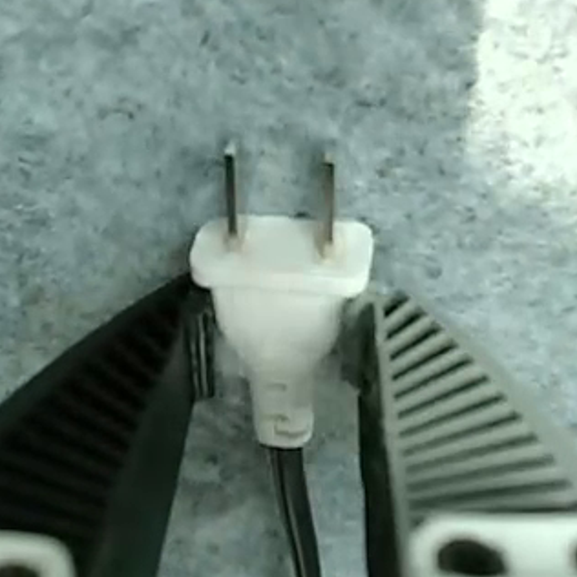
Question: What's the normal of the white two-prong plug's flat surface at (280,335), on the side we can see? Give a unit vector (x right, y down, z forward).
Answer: x=-0.08, y=0.70, z=-0.71

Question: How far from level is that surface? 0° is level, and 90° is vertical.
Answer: 3°

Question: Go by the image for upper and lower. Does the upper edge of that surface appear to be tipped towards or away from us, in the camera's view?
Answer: towards us

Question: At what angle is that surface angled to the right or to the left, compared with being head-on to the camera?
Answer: to the left by 8°

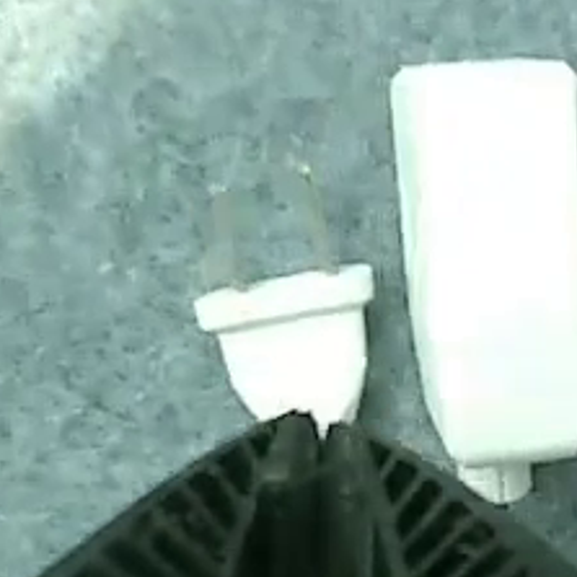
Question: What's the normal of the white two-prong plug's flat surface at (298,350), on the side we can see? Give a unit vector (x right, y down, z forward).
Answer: x=-0.06, y=0.12, z=-0.99

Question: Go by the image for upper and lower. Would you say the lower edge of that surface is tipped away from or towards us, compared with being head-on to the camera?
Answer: away from us

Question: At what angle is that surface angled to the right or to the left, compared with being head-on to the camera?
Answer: to the left by 3°

